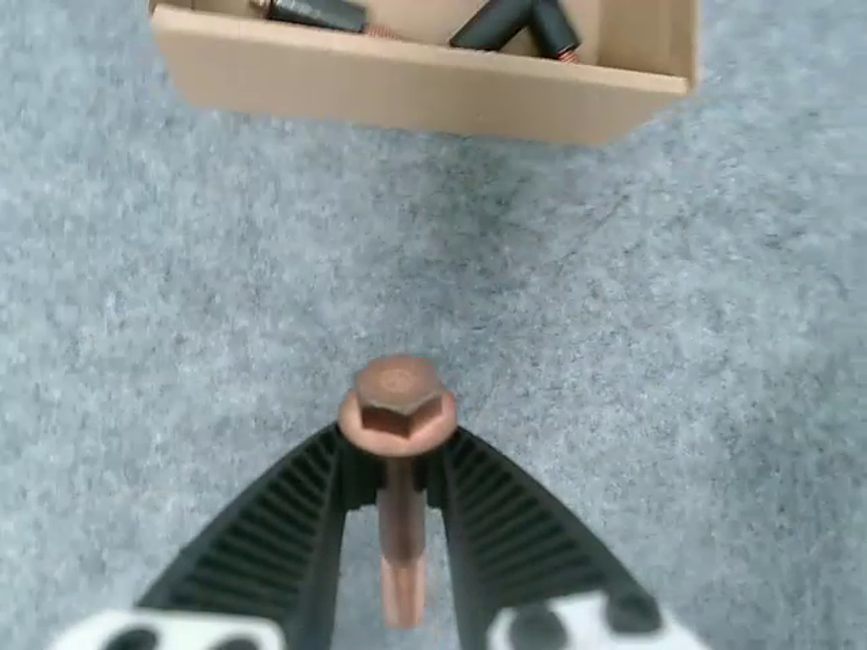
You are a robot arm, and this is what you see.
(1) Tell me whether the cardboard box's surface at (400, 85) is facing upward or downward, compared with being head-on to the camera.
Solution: downward
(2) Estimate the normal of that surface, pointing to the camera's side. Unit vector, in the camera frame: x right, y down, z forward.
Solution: [-0.04, 1.00, -0.03]
